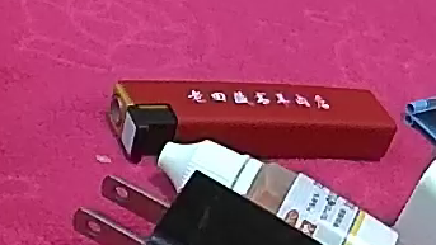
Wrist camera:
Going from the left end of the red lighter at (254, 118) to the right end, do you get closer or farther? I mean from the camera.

Farther.

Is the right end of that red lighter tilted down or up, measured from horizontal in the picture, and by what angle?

5 deg down.

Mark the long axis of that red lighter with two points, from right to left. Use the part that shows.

(398, 133) and (108, 109)

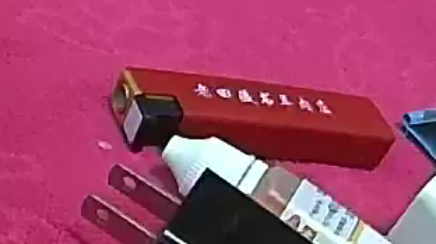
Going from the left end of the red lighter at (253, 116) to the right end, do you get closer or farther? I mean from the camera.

Farther.

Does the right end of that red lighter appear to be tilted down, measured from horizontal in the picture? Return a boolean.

True

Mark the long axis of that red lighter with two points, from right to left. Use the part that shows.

(395, 140) and (110, 98)

